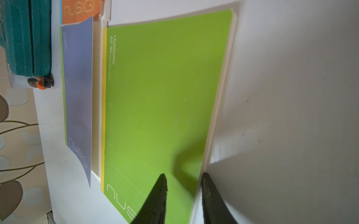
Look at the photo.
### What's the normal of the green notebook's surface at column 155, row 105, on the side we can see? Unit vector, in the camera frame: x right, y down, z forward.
(-0.53, 0.12, -0.84)

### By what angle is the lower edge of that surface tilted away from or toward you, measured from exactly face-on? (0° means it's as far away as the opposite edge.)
Away from me by 7 degrees.

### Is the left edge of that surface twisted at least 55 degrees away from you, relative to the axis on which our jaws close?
No.

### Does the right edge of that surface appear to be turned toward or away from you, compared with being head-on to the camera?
Toward me.

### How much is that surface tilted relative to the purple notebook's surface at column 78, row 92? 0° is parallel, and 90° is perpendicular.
3 degrees.

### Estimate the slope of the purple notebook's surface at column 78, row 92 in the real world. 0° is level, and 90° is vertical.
2 degrees.

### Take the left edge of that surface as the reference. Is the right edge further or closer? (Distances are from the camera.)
Closer.

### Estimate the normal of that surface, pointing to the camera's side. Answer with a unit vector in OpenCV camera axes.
(-0.56, 0.10, -0.82)

